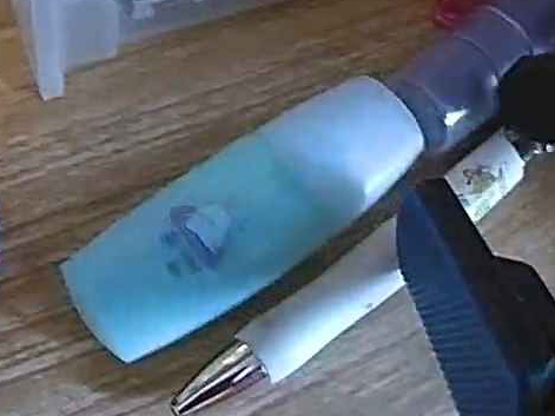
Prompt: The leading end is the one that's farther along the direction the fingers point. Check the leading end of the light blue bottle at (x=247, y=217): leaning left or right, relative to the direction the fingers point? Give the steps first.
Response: Ends: right (x=404, y=104); left (x=84, y=321)
Axis, left to right (right, down, forward): (0.76, -0.53, 0.38)
Fingers: (-0.11, -0.52, 0.85)
Result: right

